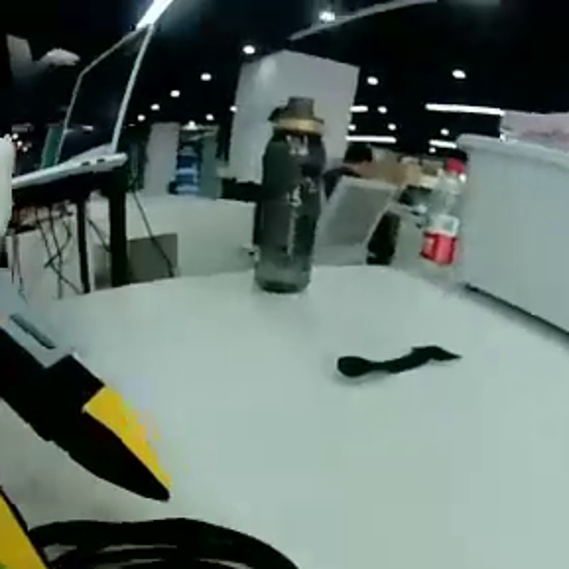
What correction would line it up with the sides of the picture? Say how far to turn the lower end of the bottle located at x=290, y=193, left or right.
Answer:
Turn it right by 5 deg
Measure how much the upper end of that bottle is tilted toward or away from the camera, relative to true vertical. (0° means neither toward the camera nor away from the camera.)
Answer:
Away from the camera by 1 deg
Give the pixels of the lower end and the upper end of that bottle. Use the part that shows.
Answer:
x=282, y=292 and x=300, y=97
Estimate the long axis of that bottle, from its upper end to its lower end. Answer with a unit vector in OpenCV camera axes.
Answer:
[-0.05, 0.97, 0.22]
